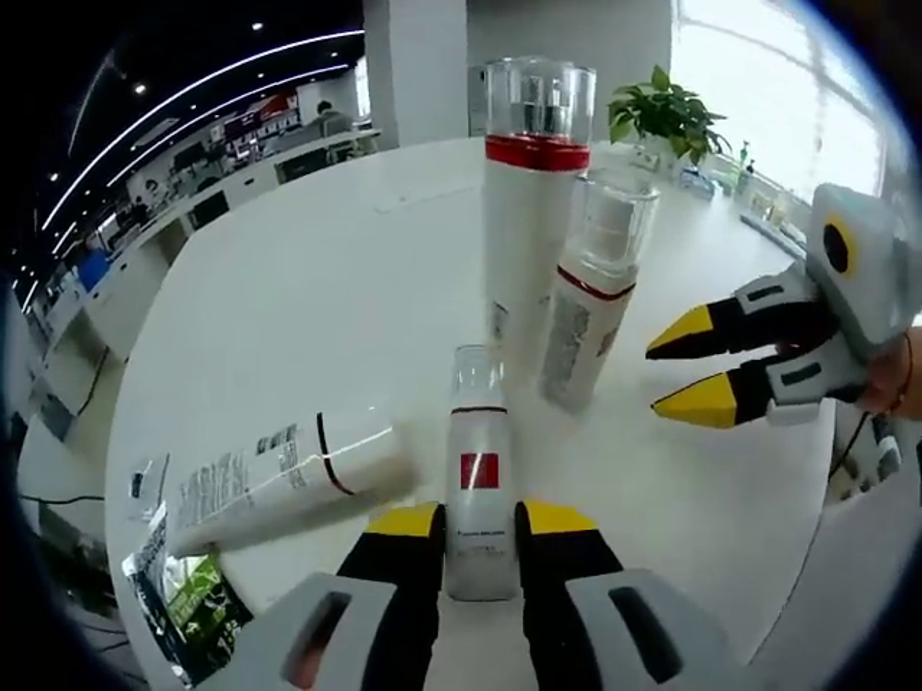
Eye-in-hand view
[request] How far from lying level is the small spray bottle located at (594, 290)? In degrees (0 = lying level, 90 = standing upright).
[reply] 85°.
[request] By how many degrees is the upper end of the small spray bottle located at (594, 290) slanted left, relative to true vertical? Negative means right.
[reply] 0
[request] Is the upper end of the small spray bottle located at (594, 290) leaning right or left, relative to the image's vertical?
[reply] Right.
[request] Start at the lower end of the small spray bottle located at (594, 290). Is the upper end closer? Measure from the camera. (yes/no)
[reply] Yes.
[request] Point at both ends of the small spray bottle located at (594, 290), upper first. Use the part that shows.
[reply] (622, 173) and (556, 406)
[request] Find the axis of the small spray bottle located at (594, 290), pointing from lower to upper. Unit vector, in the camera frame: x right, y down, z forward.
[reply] x=-0.01, y=-0.74, z=-0.67
